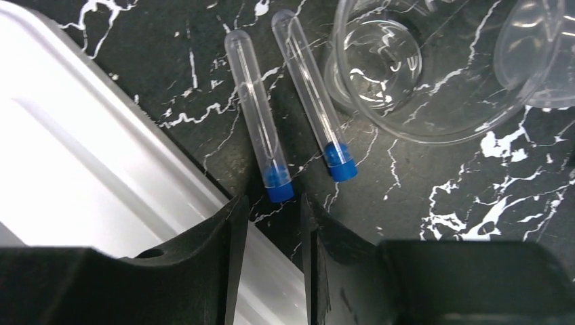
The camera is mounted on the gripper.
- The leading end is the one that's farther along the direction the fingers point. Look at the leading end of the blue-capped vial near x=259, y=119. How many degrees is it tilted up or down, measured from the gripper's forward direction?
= 53 degrees up.
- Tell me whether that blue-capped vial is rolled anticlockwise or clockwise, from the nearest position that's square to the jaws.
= Anticlockwise.
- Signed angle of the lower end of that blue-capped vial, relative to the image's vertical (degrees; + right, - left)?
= 16
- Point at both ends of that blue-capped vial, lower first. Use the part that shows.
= x=283, y=201 and x=233, y=30
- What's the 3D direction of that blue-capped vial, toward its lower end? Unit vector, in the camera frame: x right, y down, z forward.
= x=0.26, y=0.94, z=0.20
